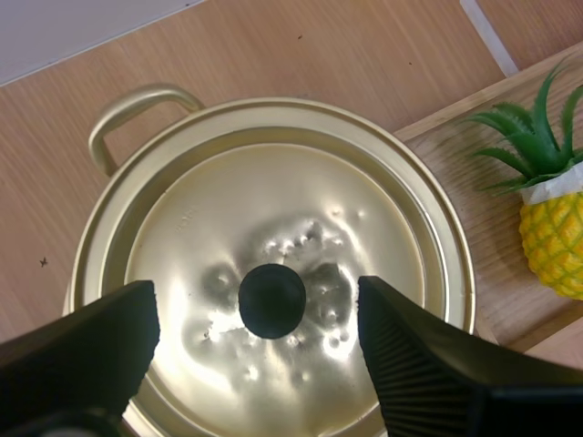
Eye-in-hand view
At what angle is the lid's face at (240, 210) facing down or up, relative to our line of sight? 11° up.
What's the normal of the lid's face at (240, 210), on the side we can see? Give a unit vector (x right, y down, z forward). (0.01, -0.17, -0.99)
